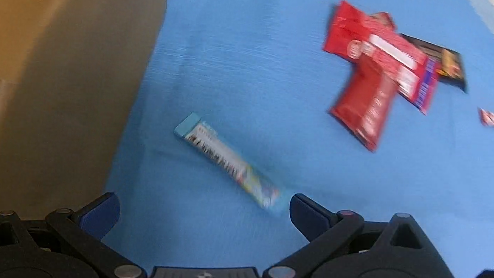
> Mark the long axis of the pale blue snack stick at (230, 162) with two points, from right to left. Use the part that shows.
(278, 204) and (182, 119)
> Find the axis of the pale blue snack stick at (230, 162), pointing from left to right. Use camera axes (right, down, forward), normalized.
[0.75, 0.65, -0.12]
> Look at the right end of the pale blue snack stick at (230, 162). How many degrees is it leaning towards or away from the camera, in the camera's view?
towards by 7 degrees
